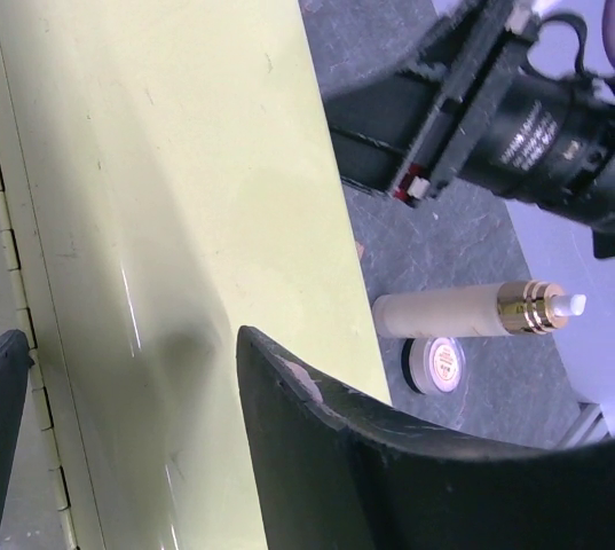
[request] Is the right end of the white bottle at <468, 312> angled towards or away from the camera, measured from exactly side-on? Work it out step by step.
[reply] Ends: right <586, 305>; left <373, 319>
Axis, left to right (right, down, forward): x=0.74, y=-0.13, z=-0.66
Result: Towards the camera
